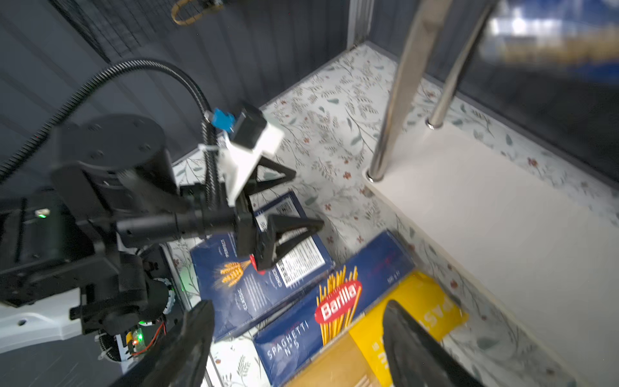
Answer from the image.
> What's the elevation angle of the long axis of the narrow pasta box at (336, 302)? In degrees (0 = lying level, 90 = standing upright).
1 deg
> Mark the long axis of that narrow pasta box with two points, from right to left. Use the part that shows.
(401, 244) and (262, 366)
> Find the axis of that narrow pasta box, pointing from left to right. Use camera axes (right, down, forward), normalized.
(0.80, -0.56, 0.20)
